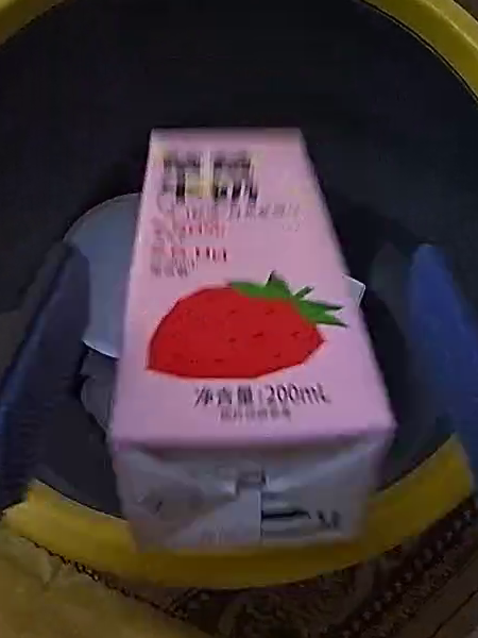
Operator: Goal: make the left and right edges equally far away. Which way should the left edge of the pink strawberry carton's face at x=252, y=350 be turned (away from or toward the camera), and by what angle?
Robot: 0°
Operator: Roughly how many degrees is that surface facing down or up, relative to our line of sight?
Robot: 43° up
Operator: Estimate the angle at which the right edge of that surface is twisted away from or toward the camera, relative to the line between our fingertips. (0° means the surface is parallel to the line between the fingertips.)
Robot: 1° toward
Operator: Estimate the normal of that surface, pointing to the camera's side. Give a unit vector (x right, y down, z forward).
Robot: [-0.01, -0.72, -0.70]
